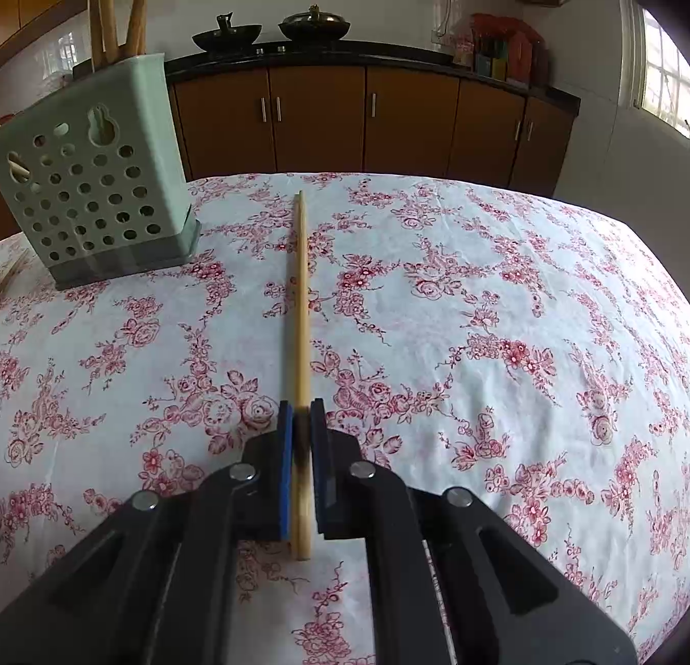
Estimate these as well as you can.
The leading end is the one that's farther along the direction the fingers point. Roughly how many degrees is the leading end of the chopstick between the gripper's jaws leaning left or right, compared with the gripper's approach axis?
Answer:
0 degrees
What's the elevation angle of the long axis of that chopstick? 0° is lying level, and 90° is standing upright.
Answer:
1 degree
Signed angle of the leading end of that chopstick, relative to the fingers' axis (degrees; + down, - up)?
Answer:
-36
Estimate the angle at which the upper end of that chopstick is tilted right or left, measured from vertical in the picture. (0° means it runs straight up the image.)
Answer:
0 degrees
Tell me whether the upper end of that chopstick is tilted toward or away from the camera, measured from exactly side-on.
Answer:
away
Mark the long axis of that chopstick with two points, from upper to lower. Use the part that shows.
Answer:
(302,191) and (302,559)
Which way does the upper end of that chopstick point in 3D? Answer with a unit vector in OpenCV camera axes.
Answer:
x=-0.09, y=-0.77, z=0.63
